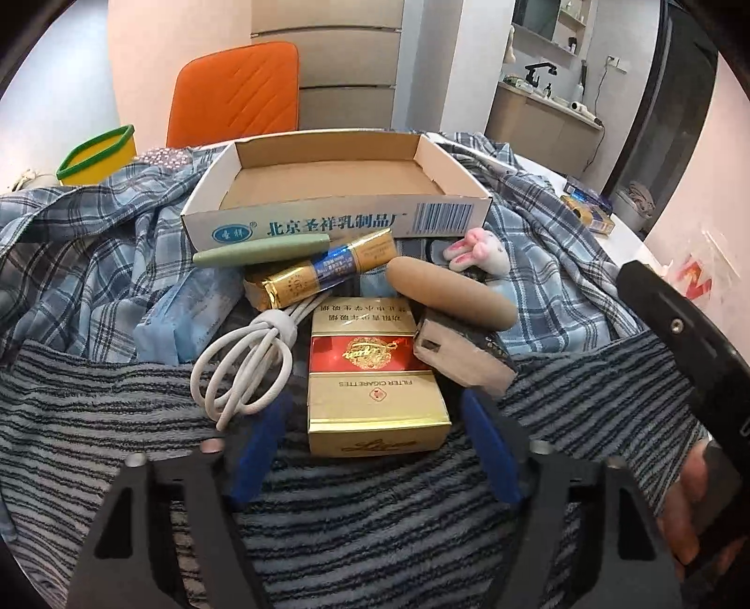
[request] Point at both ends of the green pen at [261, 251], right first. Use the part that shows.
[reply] [330, 243] and [193, 262]
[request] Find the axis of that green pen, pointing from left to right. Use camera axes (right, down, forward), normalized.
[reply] x=0.93, y=-0.14, z=0.34
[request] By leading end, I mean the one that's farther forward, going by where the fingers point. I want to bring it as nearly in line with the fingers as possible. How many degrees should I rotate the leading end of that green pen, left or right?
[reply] turn it 70 deg left
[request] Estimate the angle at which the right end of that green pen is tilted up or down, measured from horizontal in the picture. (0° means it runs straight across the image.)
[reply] 8 deg up
